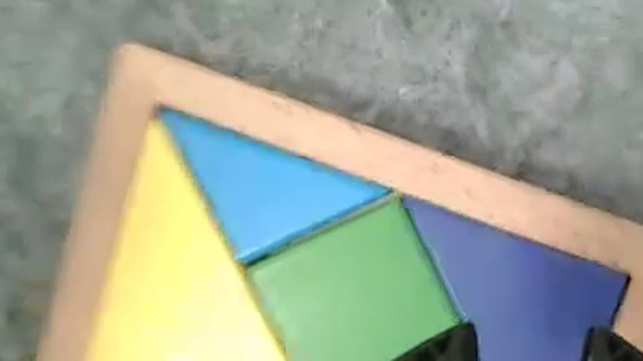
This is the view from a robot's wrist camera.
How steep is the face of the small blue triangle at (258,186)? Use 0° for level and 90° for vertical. 1°.
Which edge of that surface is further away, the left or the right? Left.
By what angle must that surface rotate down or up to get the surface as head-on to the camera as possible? Turn it up by 5°.
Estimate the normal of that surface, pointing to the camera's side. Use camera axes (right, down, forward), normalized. [-0.29, 0.07, -0.95]
